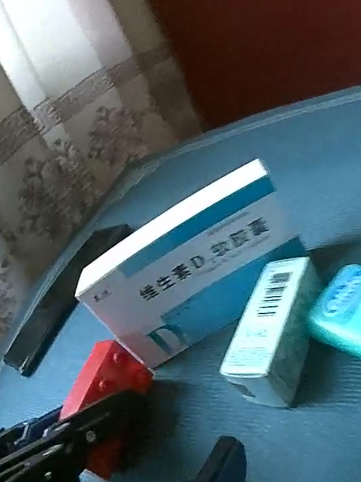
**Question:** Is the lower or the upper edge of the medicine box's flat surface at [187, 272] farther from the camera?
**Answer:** the lower edge

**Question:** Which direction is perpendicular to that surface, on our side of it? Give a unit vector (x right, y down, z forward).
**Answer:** [0.04, 0.34, -0.94]

